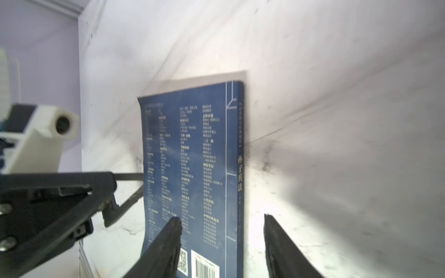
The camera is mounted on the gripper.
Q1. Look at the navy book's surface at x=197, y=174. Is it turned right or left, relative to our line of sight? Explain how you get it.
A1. Normal (right, down, forward): [-0.56, 0.05, -0.83]
Result: left

